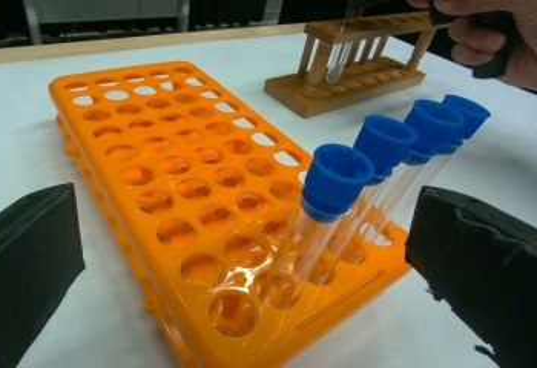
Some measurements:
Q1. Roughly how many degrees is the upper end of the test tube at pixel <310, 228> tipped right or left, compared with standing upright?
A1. 1° right

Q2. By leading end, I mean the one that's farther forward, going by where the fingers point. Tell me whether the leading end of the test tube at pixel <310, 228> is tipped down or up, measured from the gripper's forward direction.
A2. Down

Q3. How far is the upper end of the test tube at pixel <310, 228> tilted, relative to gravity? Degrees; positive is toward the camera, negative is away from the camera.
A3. 4

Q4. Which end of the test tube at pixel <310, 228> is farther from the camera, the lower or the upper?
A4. Lower

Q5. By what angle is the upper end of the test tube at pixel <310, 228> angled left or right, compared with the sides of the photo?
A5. 27° right

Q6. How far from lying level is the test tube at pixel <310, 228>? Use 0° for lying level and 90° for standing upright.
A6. 86°

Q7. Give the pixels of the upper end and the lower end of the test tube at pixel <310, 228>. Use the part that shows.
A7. <350, 149> and <270, 307>

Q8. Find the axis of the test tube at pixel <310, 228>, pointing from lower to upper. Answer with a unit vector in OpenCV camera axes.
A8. x=0.21, y=-0.70, z=-0.68

